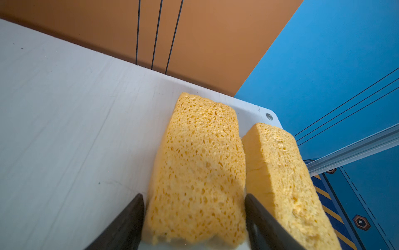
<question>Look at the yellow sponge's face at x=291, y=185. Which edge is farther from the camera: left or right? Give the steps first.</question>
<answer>Normal (right, down, forward): [0.37, -0.58, -0.73]
Result: right</answer>
